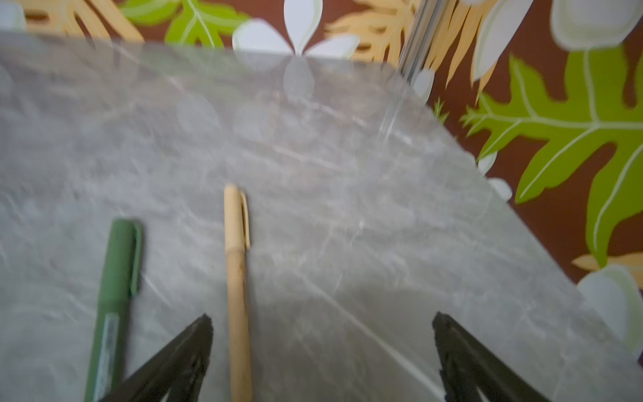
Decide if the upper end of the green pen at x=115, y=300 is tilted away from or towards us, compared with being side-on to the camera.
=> Away
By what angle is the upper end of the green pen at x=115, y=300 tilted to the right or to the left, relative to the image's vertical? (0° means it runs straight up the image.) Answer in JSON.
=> {"direction": "right", "degrees": 9}
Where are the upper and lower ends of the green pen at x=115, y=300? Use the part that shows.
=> x=128, y=219 and x=99, y=400
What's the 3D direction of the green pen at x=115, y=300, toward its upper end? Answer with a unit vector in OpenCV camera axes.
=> (-0.34, -0.76, 0.56)
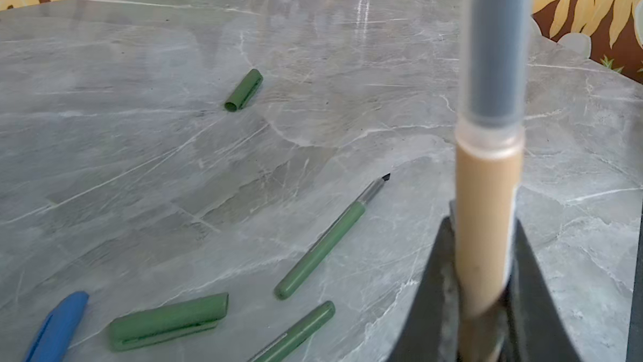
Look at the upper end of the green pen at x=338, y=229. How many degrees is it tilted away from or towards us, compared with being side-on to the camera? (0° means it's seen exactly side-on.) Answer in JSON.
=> {"direction": "away", "degrees": 27}
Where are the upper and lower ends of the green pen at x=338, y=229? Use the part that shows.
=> x=387, y=172 and x=278, y=298
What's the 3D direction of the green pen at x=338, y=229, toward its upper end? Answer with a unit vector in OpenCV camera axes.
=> (0.66, -0.58, 0.48)
